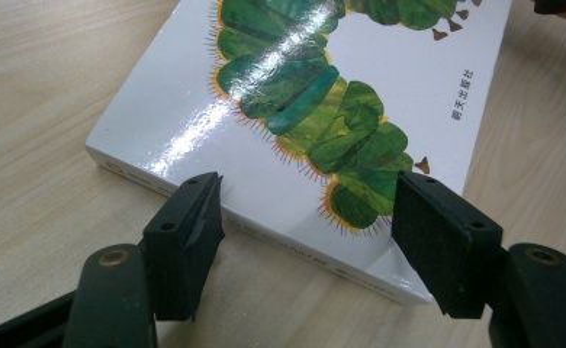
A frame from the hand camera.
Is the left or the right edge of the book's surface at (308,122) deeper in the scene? Right.
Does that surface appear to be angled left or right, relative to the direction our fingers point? Right.
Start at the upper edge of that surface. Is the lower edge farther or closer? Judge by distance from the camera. Closer.
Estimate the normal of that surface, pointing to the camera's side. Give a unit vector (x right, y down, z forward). x=0.18, y=-0.35, z=-0.92
